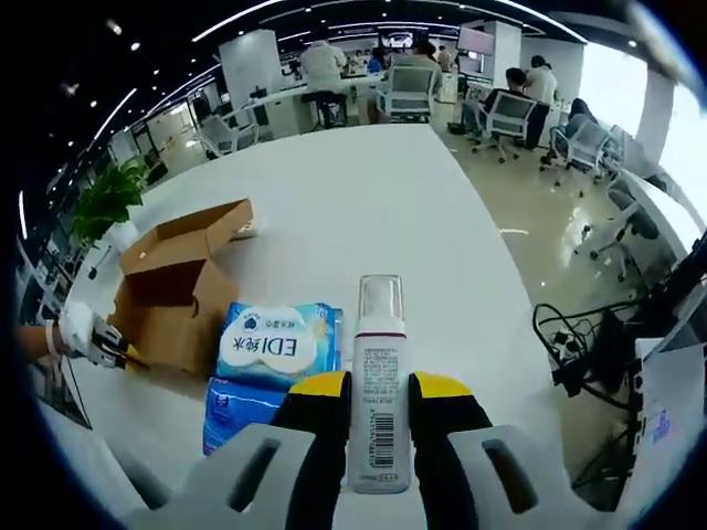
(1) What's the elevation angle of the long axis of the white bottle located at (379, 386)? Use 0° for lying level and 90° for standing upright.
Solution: 3°
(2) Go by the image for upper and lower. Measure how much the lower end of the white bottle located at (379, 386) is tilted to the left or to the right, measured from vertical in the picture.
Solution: 0°
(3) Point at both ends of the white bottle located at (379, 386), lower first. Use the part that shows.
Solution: (378, 493) and (378, 275)
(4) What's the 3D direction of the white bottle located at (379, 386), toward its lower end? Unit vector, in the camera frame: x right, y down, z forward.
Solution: [-0.05, 0.81, -0.58]
